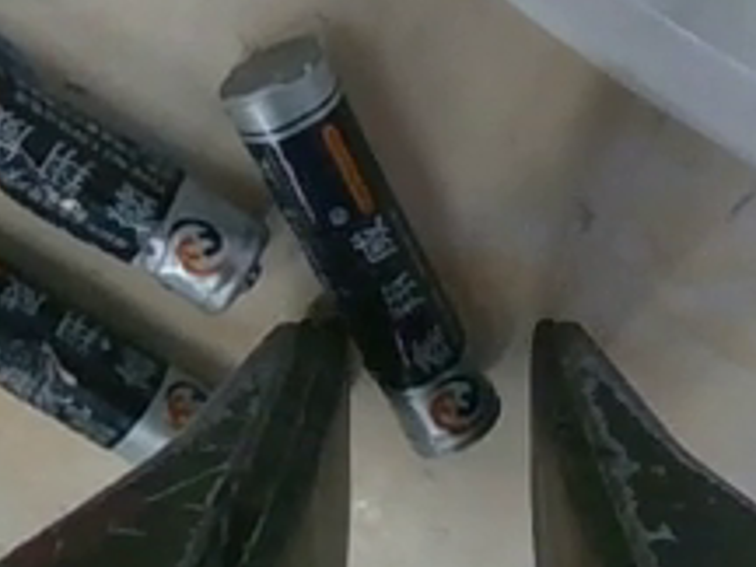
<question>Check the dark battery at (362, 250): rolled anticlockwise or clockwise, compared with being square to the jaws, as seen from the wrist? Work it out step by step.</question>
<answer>Ends: upper (254, 55); lower (470, 446)
Axis, lower to upper (right, down, forward): x=-0.42, y=-0.76, z=-0.50
Fingers: x=0.03, y=-0.82, z=0.57
Result: anticlockwise</answer>
